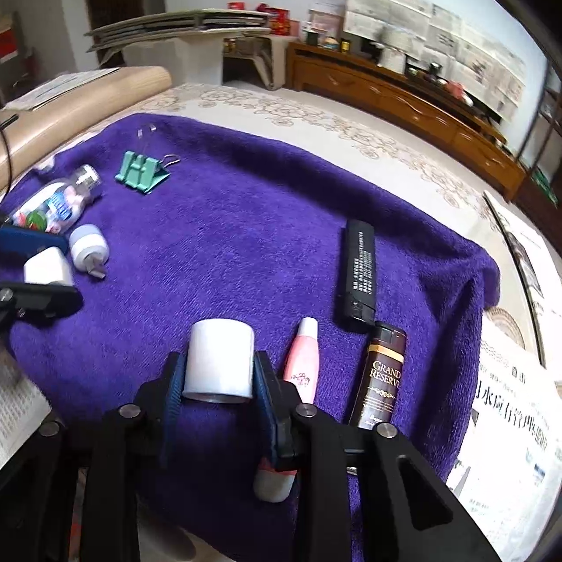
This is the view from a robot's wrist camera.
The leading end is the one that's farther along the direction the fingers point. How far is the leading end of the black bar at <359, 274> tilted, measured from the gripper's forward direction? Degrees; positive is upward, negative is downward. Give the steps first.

Ends: upper <357, 219>; lower <357, 329>
Axis, lower to upper (right, down, forward): (0.18, -0.80, 0.57)
Fingers: (-0.23, -0.22, 0.95)
Result: 45

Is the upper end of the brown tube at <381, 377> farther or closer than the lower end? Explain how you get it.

Ends: upper <391, 324>; lower <367, 429>
Axis, lower to upper (right, down, forward): (0.32, -0.77, 0.56)
Result: farther

